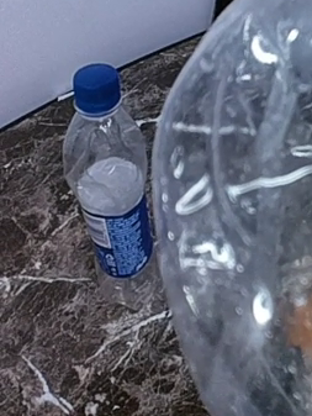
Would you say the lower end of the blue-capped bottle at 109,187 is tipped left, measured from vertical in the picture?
no
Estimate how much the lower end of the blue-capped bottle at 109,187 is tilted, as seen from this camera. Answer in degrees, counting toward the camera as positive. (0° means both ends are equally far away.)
-42
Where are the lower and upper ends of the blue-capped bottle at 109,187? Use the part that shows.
134,308 and 99,64
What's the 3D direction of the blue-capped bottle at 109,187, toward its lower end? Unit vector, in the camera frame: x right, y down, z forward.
(0.06, 0.74, 0.67)
